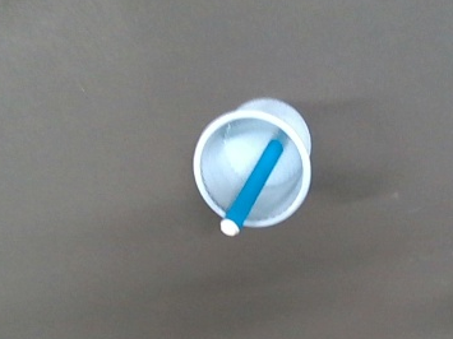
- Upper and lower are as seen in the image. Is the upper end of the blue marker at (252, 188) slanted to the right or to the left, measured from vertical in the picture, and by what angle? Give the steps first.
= Ends: upper (280, 141); lower (225, 234)
Result: right by 31°
